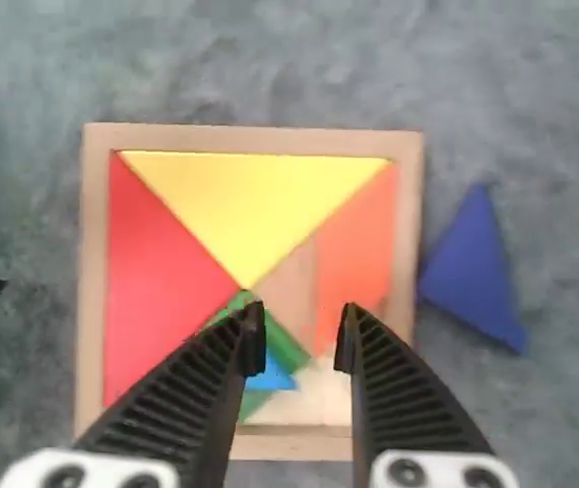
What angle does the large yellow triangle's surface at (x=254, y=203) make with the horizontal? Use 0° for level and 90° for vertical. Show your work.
Normal (right, down, forward): (-0.03, 0.03, -1.00)
Up: (-0.01, 0.03, -1.00)
Result: 1 degree.
